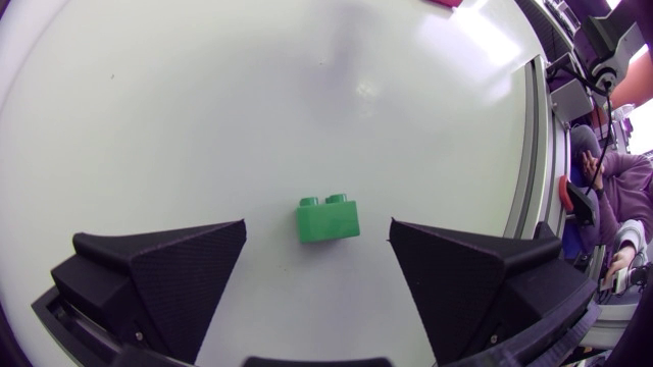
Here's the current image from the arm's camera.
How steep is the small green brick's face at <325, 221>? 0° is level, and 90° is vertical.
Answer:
3°
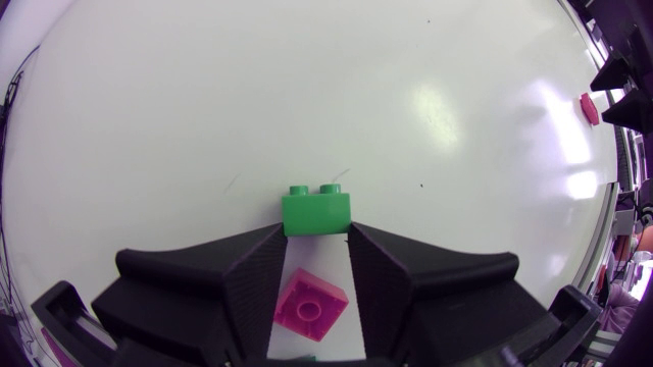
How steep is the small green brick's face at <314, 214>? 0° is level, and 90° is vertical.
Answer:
4°
